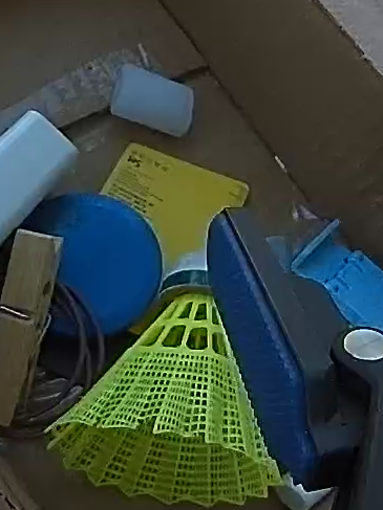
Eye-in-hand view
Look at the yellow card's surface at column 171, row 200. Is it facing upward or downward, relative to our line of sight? Upward.
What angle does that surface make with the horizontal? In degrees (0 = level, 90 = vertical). 3 degrees.
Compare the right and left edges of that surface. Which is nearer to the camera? The left edge.
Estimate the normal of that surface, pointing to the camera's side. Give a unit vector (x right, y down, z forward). [0.31, -0.37, -0.88]
